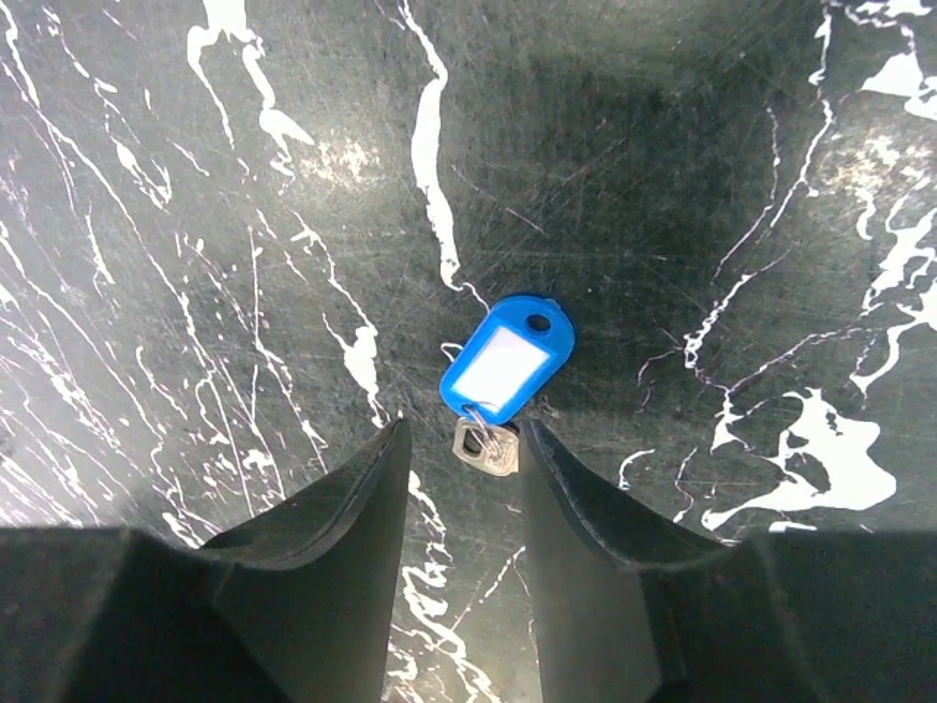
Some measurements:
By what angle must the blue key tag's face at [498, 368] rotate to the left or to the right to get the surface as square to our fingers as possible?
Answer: Turn it to the right by 20°
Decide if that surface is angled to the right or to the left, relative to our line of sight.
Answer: To the left
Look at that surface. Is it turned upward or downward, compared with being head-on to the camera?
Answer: Downward
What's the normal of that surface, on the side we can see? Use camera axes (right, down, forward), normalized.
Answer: (-0.34, 0.63, -0.70)
